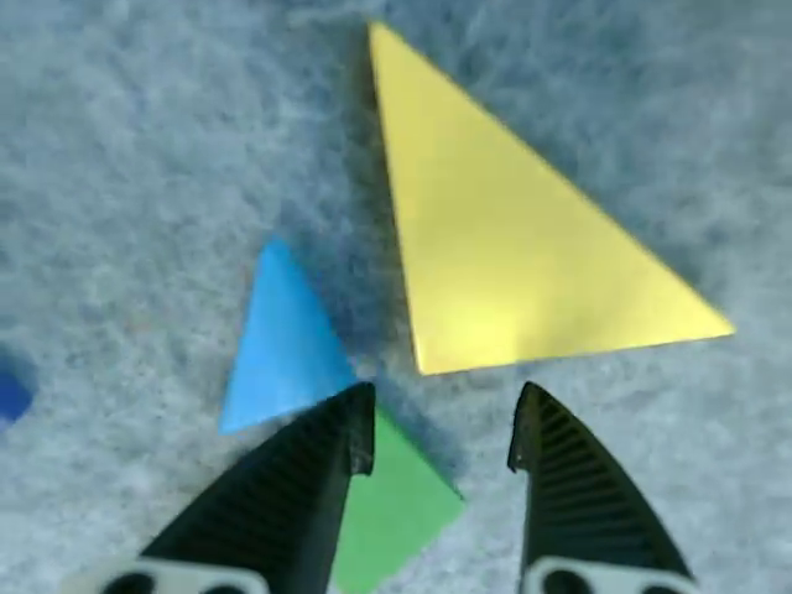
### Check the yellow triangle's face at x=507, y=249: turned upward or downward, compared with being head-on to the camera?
Down

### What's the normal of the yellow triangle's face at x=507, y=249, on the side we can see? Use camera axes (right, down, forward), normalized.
(0.03, 0.38, -0.92)

